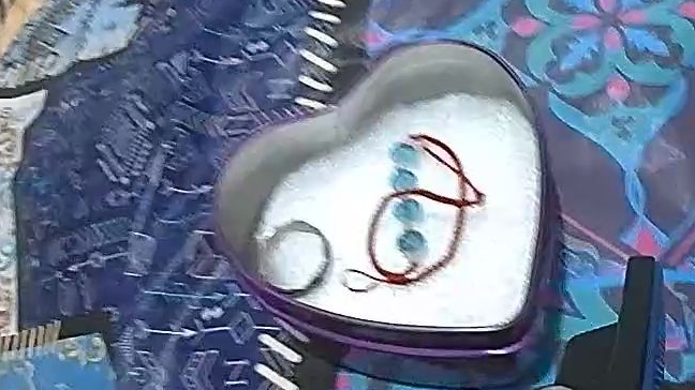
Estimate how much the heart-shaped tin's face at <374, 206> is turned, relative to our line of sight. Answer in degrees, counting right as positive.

-17

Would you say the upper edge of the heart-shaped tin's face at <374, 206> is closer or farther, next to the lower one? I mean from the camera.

Farther

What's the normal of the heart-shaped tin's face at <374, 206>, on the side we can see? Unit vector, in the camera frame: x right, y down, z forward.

(-0.28, -0.55, -0.78)

